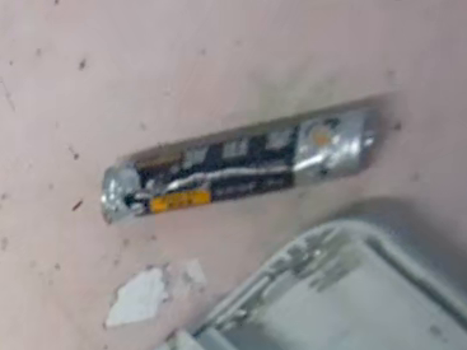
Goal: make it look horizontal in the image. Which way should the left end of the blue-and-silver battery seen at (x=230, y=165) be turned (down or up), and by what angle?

Turn it up by 13°.

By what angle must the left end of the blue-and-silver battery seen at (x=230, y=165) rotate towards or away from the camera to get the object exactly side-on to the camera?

Turn it towards the camera by 7°.

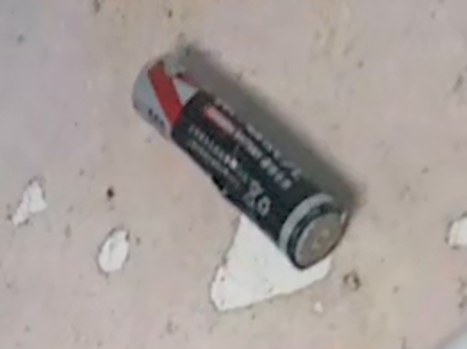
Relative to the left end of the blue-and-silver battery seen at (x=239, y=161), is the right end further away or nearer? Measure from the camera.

Nearer.

